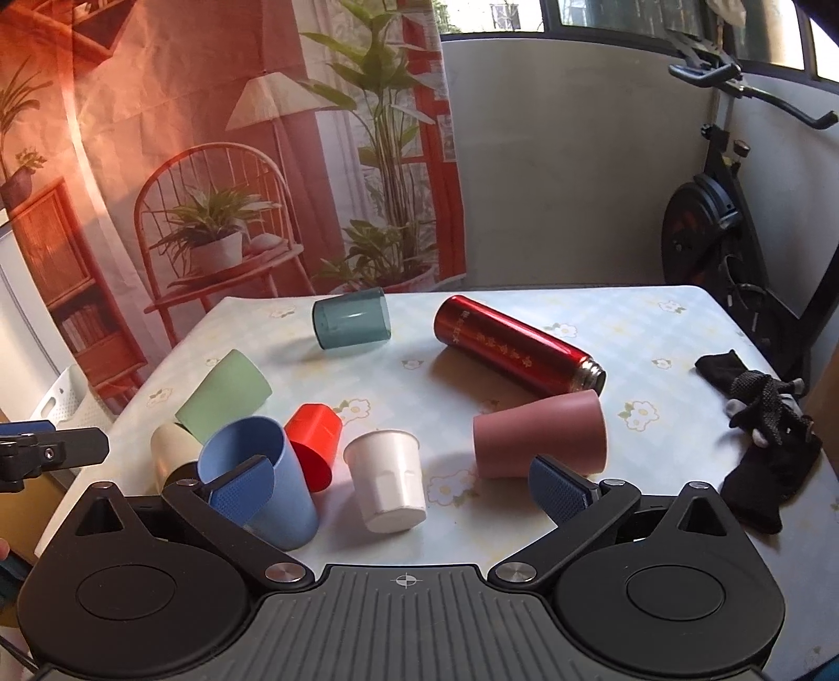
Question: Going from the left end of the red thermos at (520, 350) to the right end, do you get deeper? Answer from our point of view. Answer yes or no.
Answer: no

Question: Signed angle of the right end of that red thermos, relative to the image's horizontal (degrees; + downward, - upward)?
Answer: 26

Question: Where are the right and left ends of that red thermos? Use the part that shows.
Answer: (602, 390) and (437, 311)

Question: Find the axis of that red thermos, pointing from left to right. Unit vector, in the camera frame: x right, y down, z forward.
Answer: (0.65, 0.35, -0.67)

